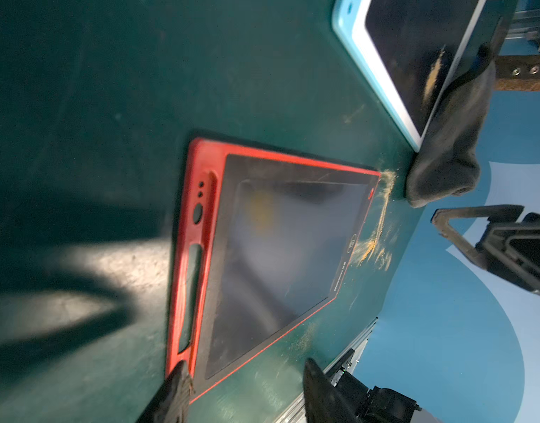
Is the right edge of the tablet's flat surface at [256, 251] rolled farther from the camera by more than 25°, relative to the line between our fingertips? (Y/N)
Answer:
Y
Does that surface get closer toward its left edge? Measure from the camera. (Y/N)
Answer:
Y
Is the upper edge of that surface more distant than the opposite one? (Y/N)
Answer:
N
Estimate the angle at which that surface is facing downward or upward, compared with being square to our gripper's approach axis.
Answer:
Downward by 5°
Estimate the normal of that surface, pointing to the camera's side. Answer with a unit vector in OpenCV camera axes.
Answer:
x=0.73, y=0.36, z=-0.58
